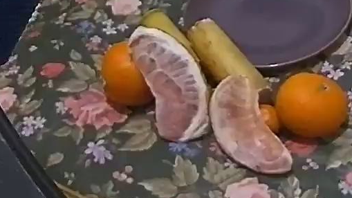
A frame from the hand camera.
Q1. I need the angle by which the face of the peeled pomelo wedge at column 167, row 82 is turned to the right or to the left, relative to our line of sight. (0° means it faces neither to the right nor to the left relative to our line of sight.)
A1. To the left by 8°.

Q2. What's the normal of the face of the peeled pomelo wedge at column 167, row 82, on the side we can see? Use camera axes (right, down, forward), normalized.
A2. (-0.13, 0.02, -0.99)

